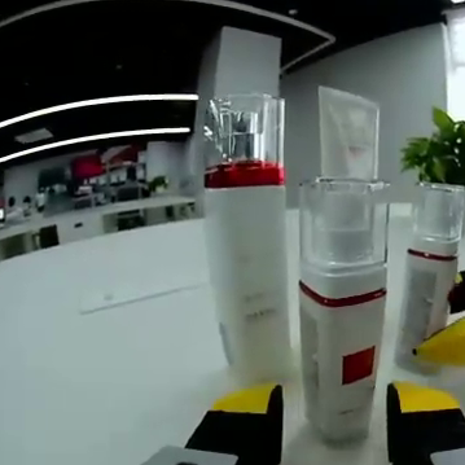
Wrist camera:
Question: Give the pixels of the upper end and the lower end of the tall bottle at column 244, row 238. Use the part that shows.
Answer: column 243, row 95 and column 261, row 381

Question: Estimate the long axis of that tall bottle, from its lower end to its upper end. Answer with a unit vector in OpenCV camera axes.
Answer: (-0.07, -0.99, -0.12)

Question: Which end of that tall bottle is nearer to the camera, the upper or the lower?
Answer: The upper end

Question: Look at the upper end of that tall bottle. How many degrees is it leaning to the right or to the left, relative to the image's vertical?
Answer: 4 degrees to the left

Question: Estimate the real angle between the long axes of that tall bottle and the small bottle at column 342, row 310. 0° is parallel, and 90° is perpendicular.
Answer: 2 degrees

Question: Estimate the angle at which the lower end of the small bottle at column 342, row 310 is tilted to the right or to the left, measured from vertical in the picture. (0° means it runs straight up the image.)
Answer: 3 degrees to the left

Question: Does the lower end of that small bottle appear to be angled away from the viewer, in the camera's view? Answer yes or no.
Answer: Yes

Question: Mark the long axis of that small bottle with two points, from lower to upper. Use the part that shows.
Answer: column 334, row 441 and column 346, row 179

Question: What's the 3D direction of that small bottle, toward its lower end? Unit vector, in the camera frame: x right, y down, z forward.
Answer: (0.05, 0.99, 0.14)

